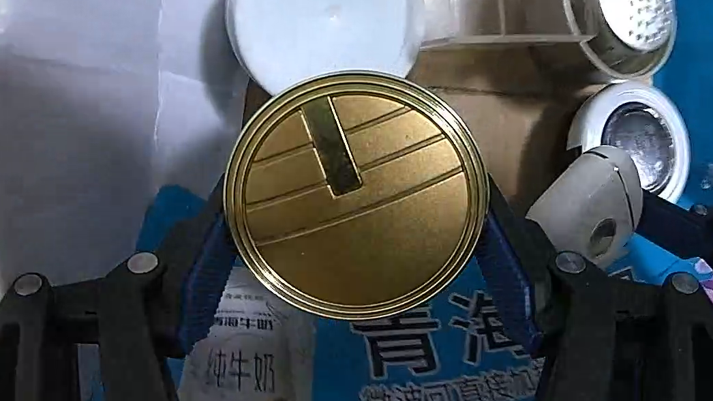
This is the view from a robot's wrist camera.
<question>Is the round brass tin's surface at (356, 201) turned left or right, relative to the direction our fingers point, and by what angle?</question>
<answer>2° right.</answer>
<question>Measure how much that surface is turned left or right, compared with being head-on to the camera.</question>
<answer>3° right.</answer>
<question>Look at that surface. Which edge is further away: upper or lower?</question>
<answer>The lower edge.</answer>
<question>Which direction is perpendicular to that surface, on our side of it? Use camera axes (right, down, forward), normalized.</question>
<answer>x=0.06, y=0.14, z=-0.99</answer>
